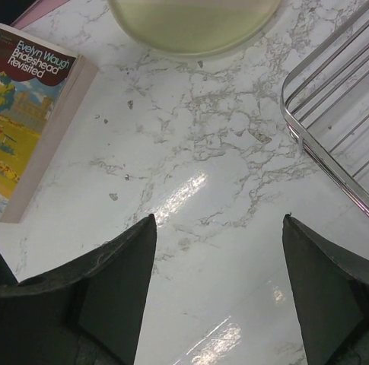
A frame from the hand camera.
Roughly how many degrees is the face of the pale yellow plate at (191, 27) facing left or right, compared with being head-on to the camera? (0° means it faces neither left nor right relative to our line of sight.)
13 degrees left

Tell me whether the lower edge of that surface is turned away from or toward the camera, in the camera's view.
toward the camera

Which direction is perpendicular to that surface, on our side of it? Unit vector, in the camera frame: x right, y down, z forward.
[-0.22, -0.16, -0.96]

